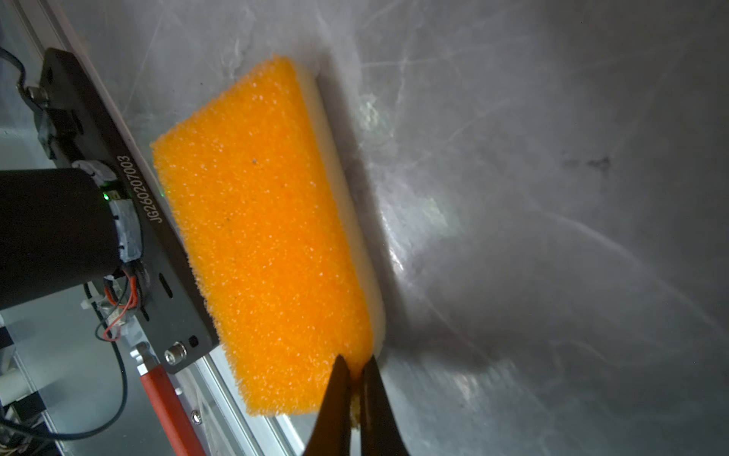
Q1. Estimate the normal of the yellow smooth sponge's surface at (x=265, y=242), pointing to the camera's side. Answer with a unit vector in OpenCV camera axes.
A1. (-0.33, 0.20, -0.92)

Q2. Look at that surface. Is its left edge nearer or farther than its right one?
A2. Farther

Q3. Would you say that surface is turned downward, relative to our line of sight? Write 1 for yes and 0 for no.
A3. 1

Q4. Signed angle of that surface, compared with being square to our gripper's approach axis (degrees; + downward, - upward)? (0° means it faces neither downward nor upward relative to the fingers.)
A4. -16

